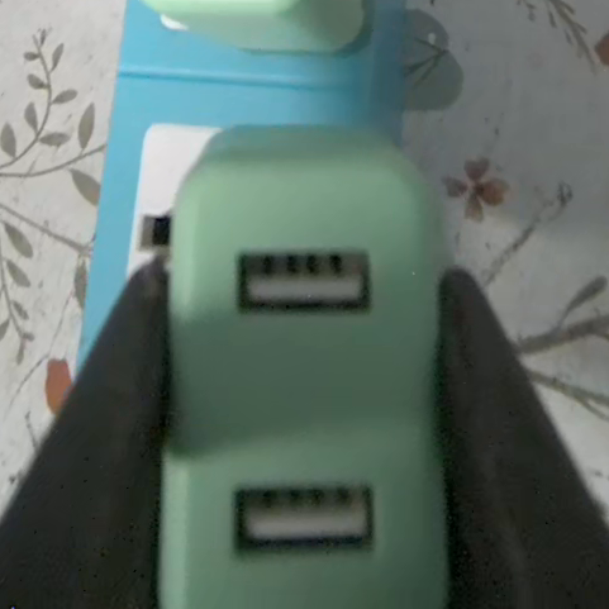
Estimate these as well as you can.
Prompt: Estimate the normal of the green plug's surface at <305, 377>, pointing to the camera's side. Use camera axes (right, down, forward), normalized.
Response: [0.03, 0.25, -0.97]

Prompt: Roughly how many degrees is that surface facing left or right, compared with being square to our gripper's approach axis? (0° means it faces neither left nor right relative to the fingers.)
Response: Right by 2°

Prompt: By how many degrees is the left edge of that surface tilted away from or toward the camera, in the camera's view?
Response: Toward by 2°

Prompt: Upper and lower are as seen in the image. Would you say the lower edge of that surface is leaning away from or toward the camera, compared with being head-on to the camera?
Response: Away

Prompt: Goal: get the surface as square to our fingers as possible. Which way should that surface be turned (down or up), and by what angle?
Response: Turn it down by 40°

